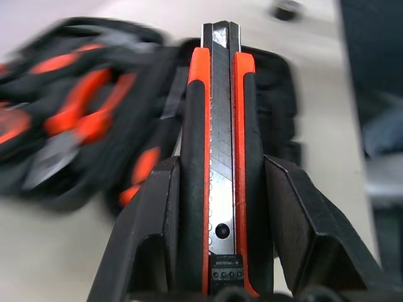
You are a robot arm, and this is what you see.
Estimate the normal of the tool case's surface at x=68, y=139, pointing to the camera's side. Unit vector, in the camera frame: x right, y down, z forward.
(0.07, -0.61, -0.79)
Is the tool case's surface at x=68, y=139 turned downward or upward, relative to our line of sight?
upward
